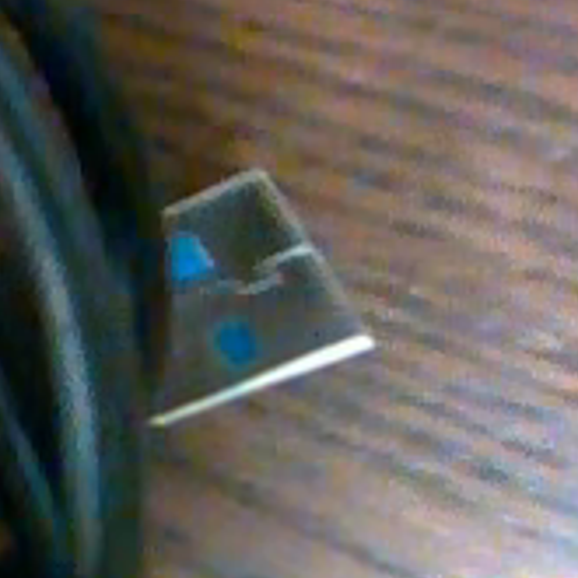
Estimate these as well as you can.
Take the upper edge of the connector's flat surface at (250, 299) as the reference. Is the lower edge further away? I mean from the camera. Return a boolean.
true
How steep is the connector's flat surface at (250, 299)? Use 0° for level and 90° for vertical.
2 degrees
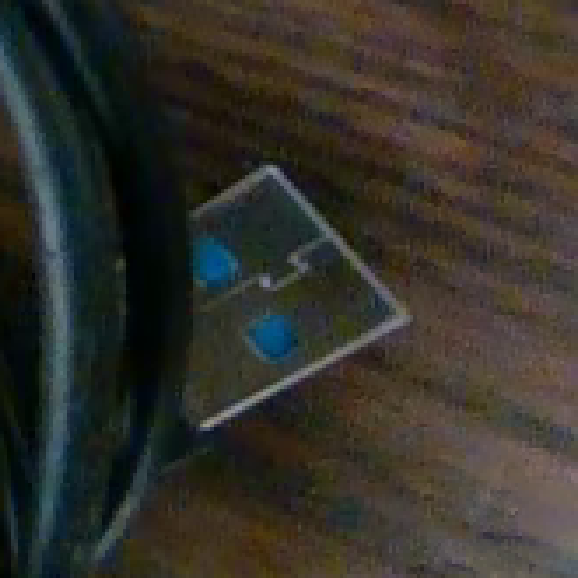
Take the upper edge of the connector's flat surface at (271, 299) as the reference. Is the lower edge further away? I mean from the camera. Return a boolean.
true
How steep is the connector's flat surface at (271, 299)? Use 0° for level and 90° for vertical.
1 degree
